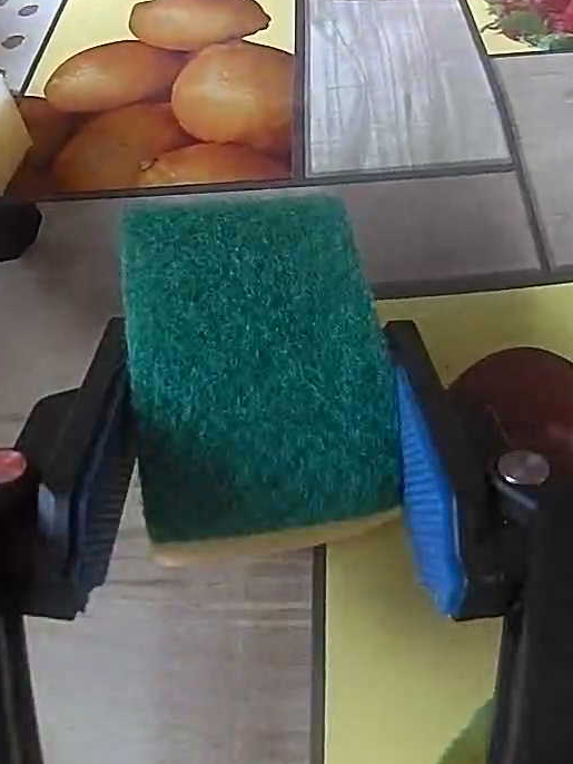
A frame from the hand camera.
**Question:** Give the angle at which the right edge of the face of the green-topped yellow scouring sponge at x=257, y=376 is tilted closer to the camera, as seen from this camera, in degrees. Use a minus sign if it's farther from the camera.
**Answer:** -3

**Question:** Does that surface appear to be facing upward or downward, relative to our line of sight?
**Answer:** Up.

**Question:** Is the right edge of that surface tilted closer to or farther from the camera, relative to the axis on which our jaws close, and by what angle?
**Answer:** 3 degrees farther.

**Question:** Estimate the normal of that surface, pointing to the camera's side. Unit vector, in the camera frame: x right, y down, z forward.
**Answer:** (0.09, -0.33, -0.94)

